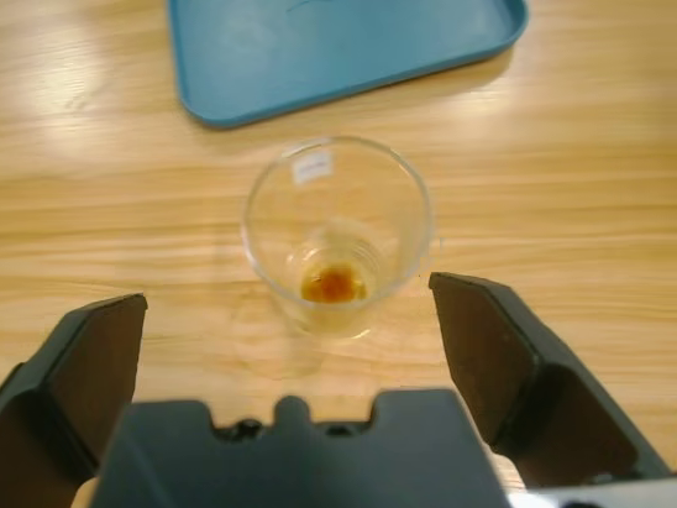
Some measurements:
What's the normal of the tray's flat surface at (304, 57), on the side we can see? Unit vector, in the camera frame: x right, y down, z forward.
(-0.03, -0.40, -0.92)

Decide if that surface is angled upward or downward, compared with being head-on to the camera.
up

